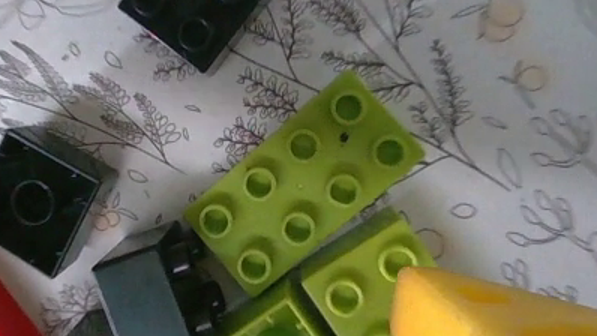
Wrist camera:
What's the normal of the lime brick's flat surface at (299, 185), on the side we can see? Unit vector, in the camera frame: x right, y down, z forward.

x=0.04, y=0.07, z=-1.00

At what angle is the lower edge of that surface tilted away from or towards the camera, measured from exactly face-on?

5 deg away from the camera

